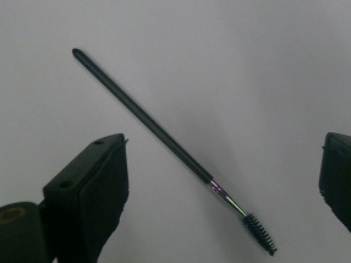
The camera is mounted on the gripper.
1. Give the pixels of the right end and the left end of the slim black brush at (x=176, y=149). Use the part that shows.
(x=278, y=248) and (x=74, y=49)
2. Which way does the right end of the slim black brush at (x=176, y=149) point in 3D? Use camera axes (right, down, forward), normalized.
(0.71, 0.70, -0.09)
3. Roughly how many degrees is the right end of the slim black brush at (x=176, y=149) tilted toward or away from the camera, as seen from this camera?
3° toward.
